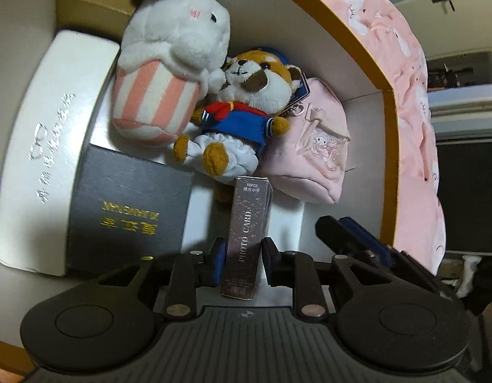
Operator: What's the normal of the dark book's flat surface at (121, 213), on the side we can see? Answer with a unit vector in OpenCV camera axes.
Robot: (0.56, -0.02, -0.83)
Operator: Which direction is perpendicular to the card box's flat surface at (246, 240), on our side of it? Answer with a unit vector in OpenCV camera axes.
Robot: (-0.05, -0.14, -0.99)
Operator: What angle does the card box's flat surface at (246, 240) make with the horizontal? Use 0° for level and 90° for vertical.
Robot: 36°
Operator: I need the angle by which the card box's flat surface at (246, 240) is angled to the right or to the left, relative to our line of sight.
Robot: left by 3°
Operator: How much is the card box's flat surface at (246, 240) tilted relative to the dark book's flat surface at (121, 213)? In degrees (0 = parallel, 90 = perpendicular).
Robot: 37°
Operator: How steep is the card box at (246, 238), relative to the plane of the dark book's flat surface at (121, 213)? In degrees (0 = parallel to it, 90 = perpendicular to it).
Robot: 2°
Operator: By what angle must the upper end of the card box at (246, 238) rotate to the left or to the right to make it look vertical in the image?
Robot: turn it left by 7°
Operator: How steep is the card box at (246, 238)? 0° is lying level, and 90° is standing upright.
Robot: 3°
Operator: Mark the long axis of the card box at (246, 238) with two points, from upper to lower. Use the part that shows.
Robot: (253, 176) and (238, 299)
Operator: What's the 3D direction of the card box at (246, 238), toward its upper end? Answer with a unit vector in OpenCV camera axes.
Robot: (0.12, -0.98, 0.14)
